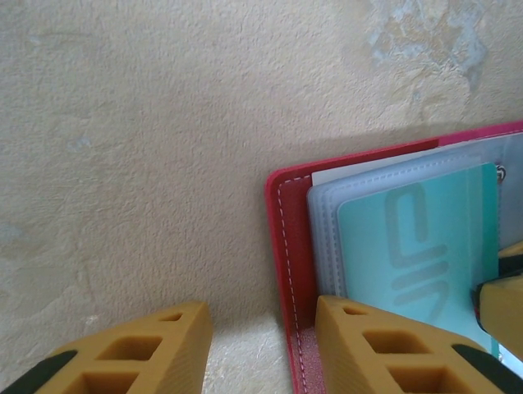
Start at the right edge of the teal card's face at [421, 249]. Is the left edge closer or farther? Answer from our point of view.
closer

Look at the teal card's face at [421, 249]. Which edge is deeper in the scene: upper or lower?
lower

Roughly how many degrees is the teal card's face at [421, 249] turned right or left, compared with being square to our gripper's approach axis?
16 degrees right

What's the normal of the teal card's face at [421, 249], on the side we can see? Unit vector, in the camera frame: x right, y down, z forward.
x=0.28, y=0.19, z=-0.94

